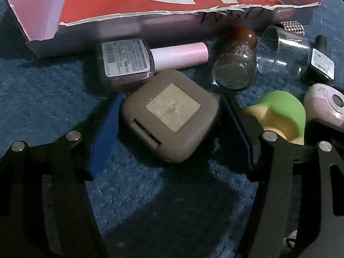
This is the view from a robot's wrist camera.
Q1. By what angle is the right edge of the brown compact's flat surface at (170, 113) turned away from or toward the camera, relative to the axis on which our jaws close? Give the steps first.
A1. Normal (right, down, forward): [0.10, -0.32, -0.94]
Line between the fingertips: [1.00, 0.00, 0.02]
Result: Away from the camera by 4°

